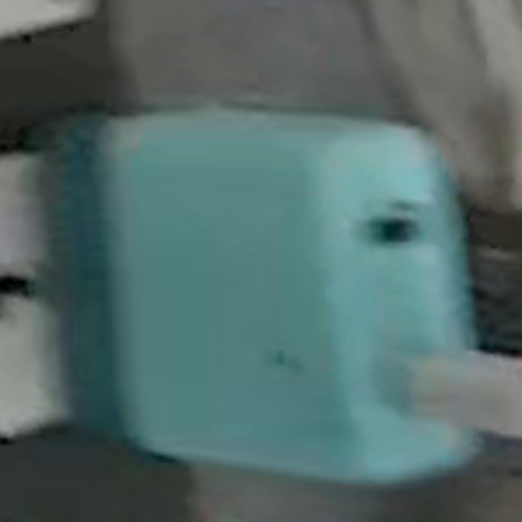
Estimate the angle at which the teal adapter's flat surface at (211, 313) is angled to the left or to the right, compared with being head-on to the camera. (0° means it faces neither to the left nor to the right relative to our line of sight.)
35° left.
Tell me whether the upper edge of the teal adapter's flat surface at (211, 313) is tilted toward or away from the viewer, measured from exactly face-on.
Toward.
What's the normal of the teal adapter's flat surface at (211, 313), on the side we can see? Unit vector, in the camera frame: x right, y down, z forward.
[-0.54, 0.23, -0.81]
